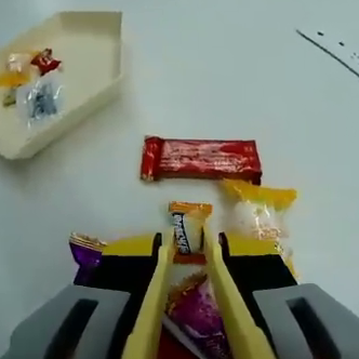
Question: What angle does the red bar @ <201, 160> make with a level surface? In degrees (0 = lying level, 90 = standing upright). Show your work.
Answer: Ends: right <261, 160>; left <141, 158>
Axis, left to right (right, down, forward): (0.99, 0.03, -0.13)
Up: (-0.06, -0.33, -0.94)
Result: 3 degrees

